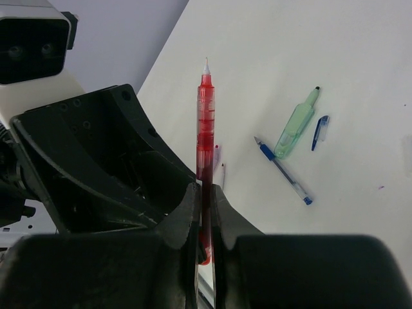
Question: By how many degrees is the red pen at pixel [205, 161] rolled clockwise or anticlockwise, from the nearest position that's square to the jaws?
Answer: clockwise by 1 degree

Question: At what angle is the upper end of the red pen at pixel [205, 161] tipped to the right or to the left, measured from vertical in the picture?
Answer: 0 degrees

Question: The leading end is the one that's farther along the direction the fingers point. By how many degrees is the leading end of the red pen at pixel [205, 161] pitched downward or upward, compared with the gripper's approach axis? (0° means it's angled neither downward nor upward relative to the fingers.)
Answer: up by 54 degrees

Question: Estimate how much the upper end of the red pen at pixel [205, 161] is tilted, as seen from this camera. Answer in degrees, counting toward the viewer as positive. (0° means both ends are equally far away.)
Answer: 17

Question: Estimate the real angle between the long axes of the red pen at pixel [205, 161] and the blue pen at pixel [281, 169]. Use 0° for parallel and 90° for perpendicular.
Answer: 59 degrees

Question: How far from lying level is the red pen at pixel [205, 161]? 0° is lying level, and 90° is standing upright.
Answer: 28 degrees

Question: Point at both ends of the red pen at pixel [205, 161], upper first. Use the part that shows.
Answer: [205, 58] and [206, 264]

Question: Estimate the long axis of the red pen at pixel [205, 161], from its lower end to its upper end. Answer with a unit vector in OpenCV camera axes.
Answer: [0.00, -0.97, -0.23]

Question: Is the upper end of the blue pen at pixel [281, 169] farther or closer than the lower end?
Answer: farther

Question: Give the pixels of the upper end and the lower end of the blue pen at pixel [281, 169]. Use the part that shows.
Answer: [254, 136] and [310, 203]

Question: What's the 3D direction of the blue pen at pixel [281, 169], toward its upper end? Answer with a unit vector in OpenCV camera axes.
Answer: [-0.42, -0.67, 0.61]

